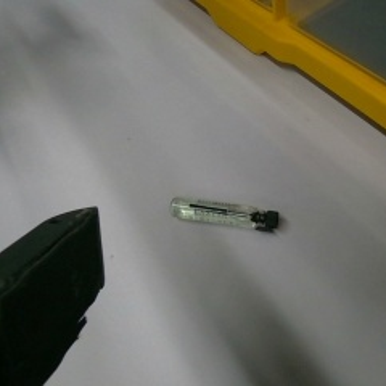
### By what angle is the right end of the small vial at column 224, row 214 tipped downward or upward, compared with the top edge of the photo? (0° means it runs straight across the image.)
8 degrees down

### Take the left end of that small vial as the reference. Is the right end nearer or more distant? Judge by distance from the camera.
nearer

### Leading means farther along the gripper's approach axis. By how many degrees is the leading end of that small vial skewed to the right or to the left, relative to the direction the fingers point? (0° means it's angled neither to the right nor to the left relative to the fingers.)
72 degrees left

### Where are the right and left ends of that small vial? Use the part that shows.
column 278, row 221 and column 170, row 207

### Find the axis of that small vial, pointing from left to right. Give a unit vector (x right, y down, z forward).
x=0.91, y=0.11, z=-0.39

